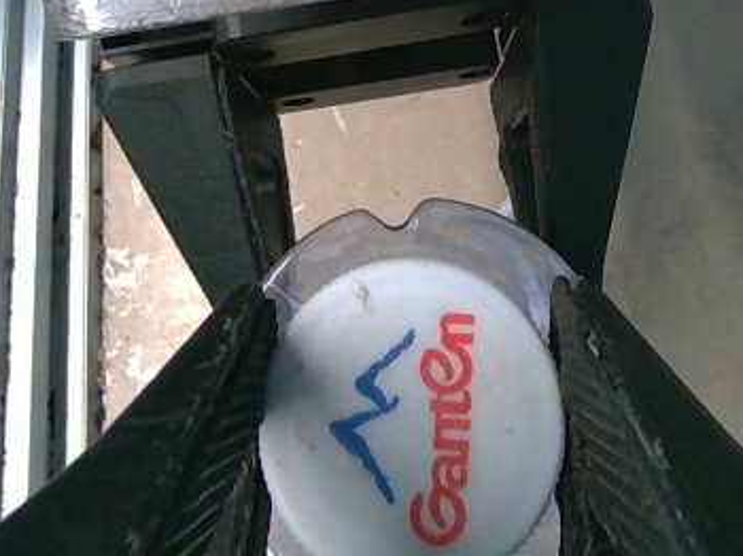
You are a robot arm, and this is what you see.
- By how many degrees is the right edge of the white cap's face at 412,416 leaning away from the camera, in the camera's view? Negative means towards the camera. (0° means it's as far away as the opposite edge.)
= -2
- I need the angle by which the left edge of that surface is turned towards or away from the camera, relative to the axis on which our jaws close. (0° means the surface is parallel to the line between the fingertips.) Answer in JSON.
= {"direction": "away", "degrees": 1}
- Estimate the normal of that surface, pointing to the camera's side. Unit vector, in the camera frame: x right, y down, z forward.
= (-0.08, 0.00, -1.00)
